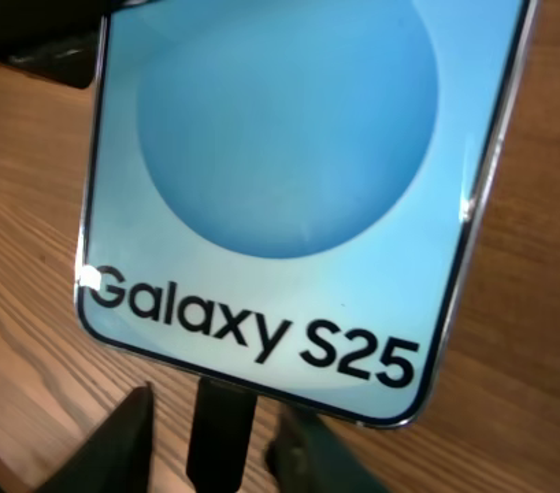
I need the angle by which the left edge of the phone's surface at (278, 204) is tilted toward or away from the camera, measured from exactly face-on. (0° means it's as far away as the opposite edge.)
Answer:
away by 9°
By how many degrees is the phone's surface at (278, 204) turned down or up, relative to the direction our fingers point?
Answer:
up by 19°
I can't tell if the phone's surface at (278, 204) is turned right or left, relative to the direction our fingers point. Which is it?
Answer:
left
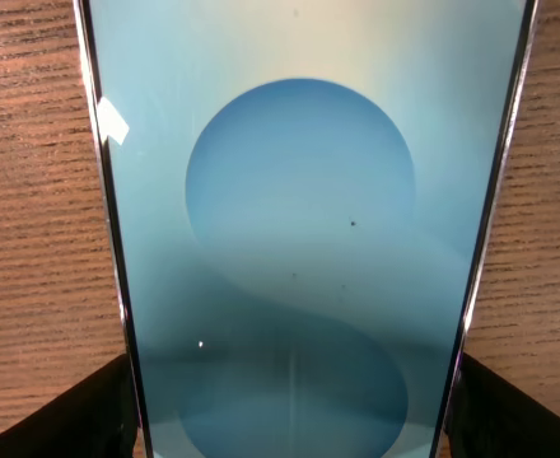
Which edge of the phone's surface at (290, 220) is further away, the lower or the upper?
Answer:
lower
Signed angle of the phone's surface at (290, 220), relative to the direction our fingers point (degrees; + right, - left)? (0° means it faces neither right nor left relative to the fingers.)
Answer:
1
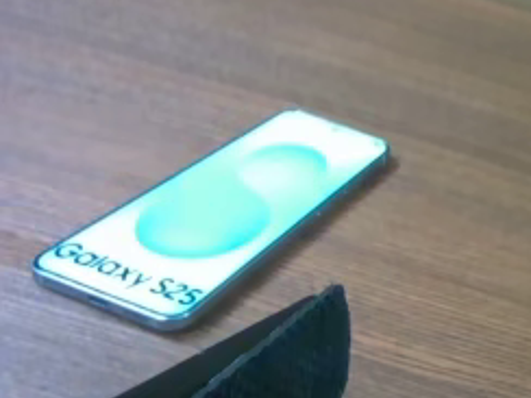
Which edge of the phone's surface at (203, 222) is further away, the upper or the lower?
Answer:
upper
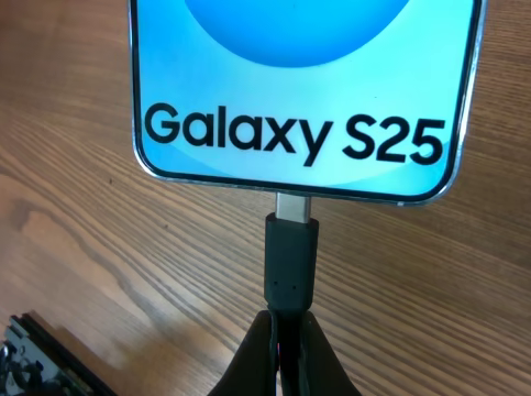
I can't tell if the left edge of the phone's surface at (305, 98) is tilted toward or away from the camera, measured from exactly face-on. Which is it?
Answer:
away
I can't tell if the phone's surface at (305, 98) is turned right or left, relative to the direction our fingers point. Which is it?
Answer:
left
